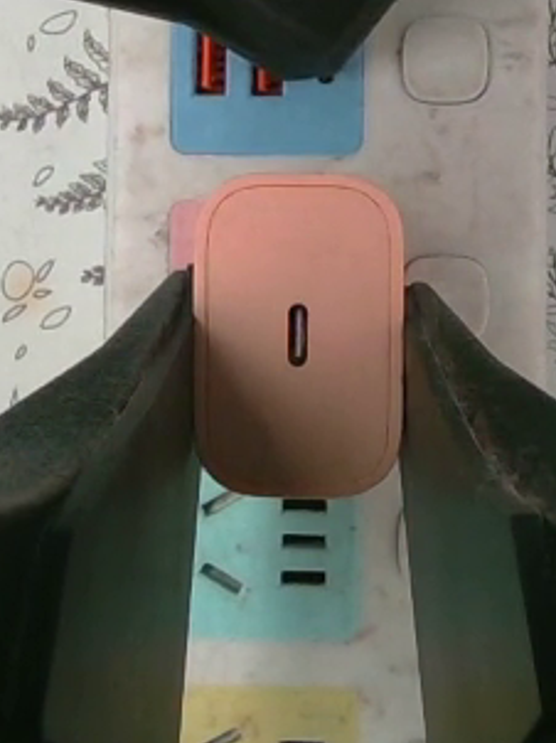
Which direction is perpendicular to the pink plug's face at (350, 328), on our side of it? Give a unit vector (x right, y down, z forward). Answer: (-0.07, 0.16, -0.99)
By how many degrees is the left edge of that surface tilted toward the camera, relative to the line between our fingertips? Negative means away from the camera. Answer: -2
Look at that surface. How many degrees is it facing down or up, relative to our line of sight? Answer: 6 deg down.
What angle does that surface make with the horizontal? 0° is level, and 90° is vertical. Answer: 1 deg.
